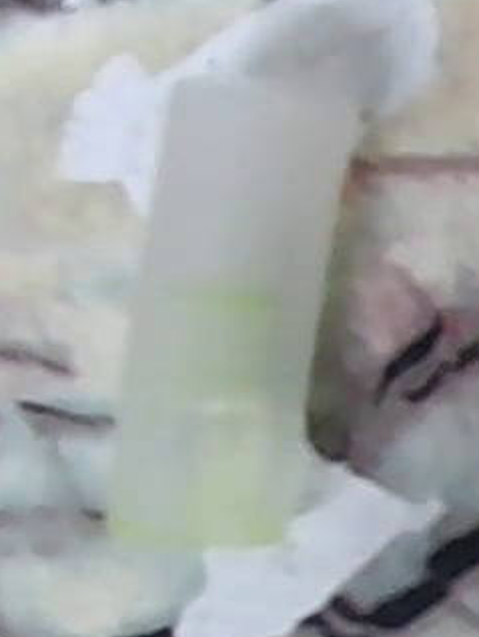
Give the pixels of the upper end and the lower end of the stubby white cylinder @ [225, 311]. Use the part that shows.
[269, 79] and [195, 548]

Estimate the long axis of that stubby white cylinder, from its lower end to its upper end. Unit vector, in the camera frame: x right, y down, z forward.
x=0.12, y=-0.99, z=0.09

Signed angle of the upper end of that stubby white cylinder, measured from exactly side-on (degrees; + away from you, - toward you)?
6

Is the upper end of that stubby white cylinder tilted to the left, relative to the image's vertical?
No.

